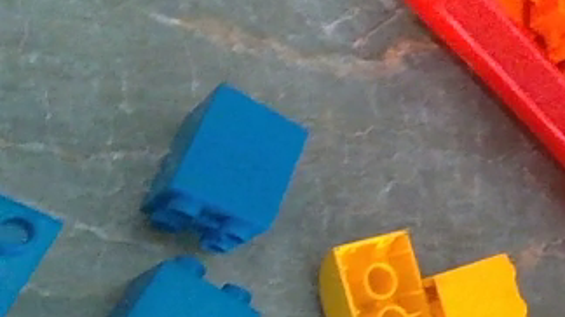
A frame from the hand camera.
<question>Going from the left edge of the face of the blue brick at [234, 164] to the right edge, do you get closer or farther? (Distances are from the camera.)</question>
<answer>Farther</answer>
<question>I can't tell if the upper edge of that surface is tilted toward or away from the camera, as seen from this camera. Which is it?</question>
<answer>Away</answer>
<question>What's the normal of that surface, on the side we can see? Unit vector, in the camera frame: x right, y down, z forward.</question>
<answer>[0.39, -0.29, -0.87]</answer>
